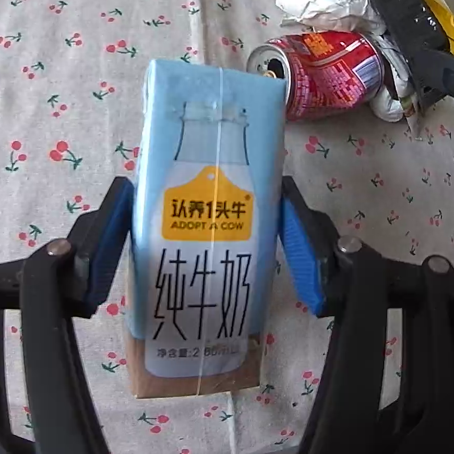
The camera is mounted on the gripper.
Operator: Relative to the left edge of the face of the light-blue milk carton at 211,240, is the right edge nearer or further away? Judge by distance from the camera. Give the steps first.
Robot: Normal (right, down, forward): (0.28, 0.12, -0.95)
Result: further away
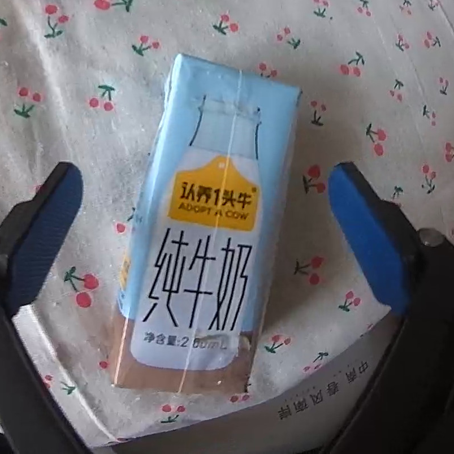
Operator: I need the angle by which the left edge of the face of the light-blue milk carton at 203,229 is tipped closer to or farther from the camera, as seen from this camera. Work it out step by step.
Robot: Normal (right, down, forward): (0.28, 0.06, -0.96)
Result: closer to the camera by 13°
